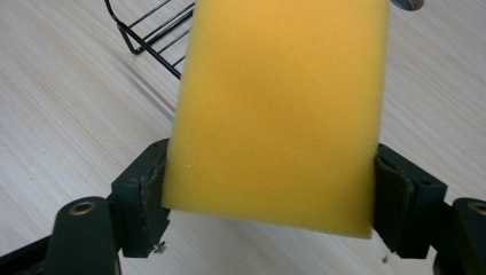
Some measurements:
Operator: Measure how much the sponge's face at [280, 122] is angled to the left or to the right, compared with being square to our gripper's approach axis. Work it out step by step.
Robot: Normal (right, down, forward): [-0.03, -0.06, -1.00]
Fingers: [-0.01, -0.31, 0.95]
Result: Left by 2°.
